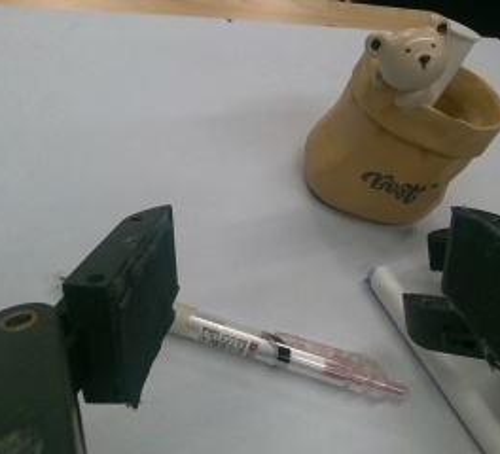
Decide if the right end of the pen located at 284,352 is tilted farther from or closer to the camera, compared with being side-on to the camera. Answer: farther
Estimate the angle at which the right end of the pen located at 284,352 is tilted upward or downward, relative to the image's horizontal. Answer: 16° down
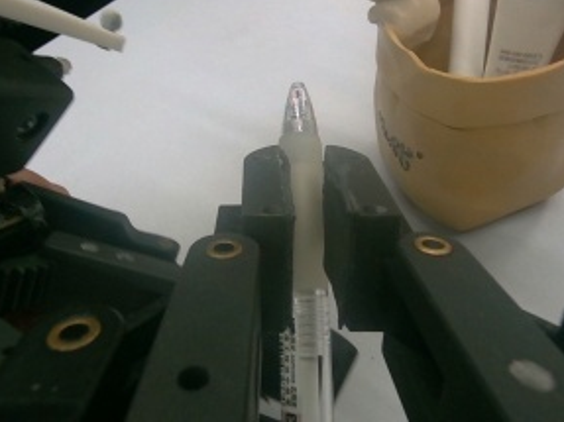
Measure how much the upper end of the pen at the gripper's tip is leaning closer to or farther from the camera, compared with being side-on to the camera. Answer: 18° farther
